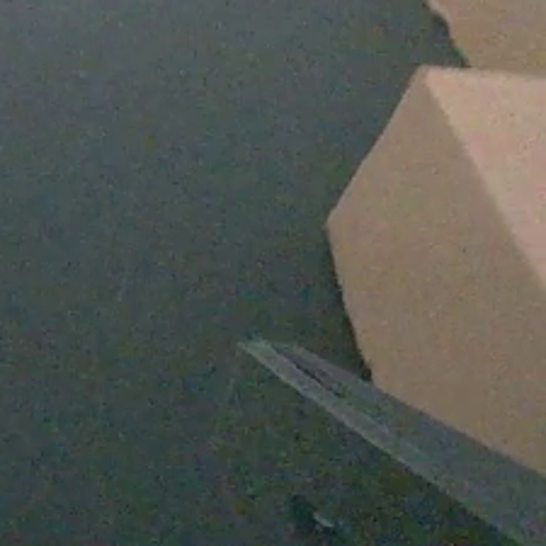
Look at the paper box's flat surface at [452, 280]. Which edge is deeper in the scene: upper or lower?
upper
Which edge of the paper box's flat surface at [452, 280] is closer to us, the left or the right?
right
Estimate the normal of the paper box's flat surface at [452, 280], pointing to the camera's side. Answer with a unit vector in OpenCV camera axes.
x=-0.91, y=-0.17, z=-0.38
